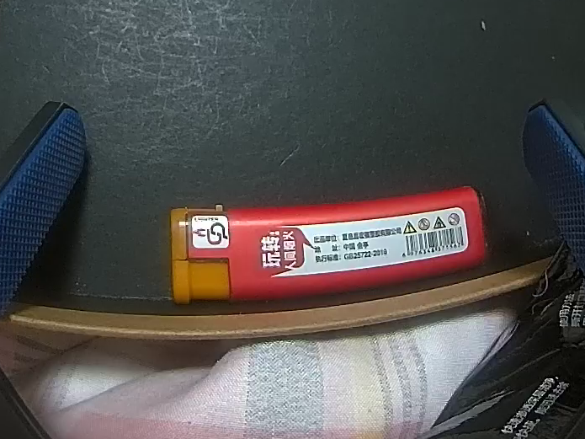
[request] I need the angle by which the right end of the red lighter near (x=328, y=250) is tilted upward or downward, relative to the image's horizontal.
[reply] 5° upward.
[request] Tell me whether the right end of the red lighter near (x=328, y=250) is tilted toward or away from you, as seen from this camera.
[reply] Away from me.
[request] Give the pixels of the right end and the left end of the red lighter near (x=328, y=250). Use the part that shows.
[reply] (x=484, y=228) and (x=170, y=253)
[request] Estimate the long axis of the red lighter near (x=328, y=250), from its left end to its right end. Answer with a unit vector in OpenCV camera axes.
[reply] [0.98, -0.04, 0.22]
